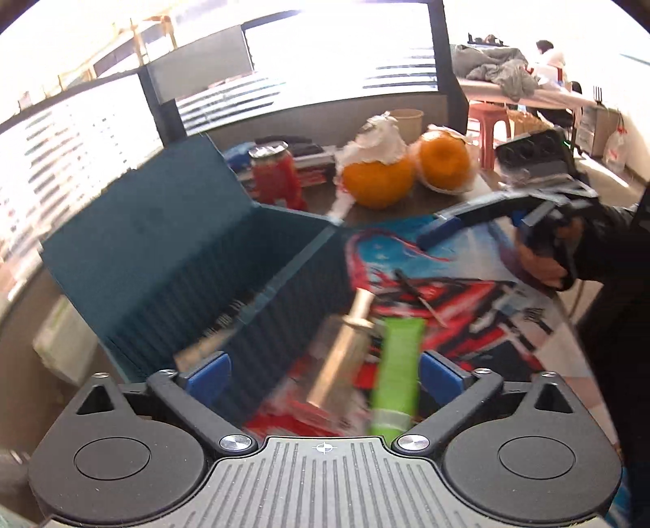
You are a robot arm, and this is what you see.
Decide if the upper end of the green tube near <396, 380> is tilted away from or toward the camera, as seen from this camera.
away from the camera
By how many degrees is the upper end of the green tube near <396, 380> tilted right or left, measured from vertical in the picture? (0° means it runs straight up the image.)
6° right
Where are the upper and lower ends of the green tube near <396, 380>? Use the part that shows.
<402, 316> and <388, 443>
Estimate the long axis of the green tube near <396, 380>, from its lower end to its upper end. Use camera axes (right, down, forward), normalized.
x=0.23, y=-0.60, z=0.77
